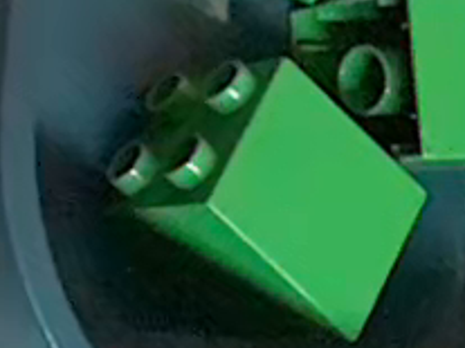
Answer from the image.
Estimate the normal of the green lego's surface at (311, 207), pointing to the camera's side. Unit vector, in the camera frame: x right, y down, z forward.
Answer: (0.63, -0.07, -0.77)
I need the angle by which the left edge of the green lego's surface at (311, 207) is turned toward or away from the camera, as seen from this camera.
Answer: 42 degrees toward the camera
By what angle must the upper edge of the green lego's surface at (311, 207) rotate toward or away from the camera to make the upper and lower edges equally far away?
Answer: Turn it 4 degrees toward the camera
